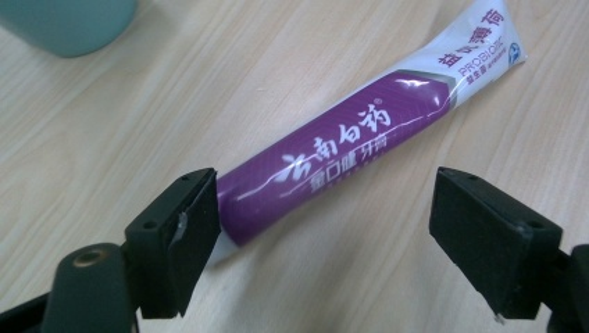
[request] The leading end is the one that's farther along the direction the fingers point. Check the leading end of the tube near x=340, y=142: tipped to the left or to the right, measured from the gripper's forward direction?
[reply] right
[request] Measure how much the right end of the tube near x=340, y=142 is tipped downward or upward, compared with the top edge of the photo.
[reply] 34° up
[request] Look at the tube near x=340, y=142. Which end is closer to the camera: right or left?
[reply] left
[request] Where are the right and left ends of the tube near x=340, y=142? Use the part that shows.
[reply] x=518, y=22 and x=195, y=240
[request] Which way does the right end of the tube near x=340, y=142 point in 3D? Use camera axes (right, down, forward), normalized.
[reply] [0.81, -0.55, 0.20]
